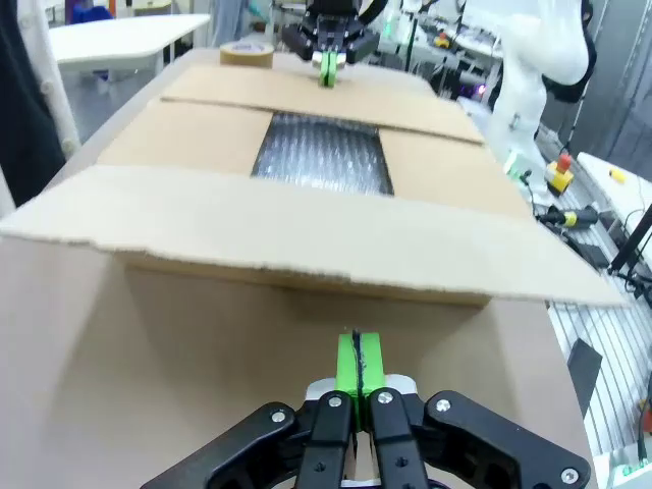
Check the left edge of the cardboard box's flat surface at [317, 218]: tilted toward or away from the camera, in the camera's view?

toward

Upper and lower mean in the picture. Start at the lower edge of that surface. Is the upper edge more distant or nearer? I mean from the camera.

more distant

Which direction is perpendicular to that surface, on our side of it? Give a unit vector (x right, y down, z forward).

(0.16, -0.89, -0.43)

